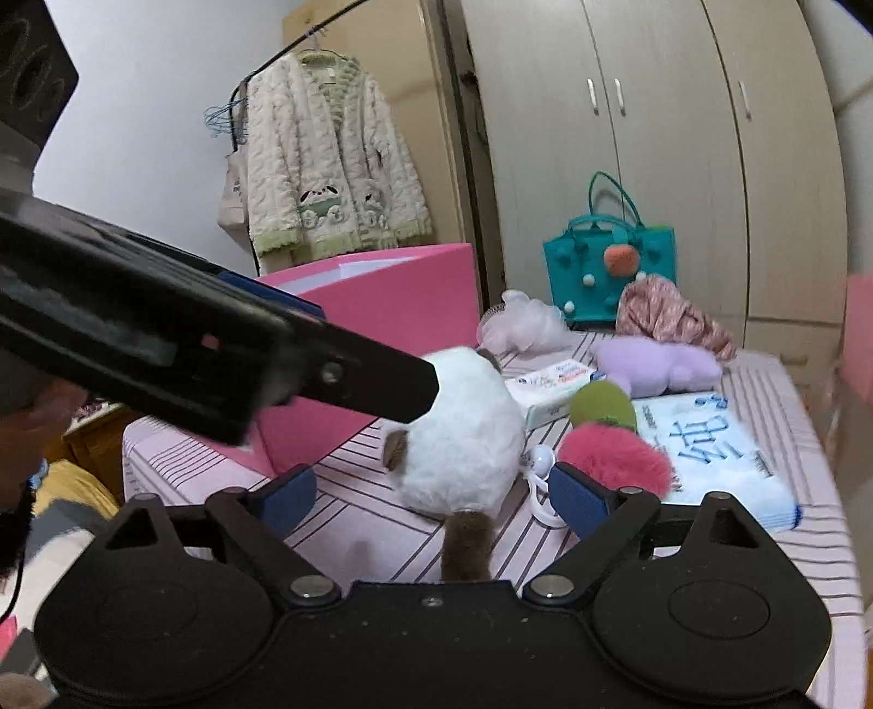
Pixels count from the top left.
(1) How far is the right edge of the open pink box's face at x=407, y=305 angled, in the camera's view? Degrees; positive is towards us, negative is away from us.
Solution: -54
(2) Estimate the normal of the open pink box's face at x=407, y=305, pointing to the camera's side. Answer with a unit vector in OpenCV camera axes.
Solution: [0.85, 0.07, -0.53]
